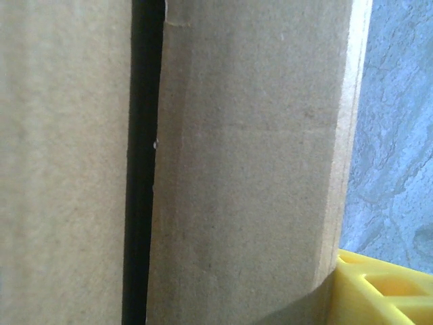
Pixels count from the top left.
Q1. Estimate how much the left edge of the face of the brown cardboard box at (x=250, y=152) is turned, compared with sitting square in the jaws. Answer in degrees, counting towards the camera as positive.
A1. -7

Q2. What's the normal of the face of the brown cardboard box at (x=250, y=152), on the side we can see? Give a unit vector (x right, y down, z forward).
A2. (-0.15, 0.07, -0.99)

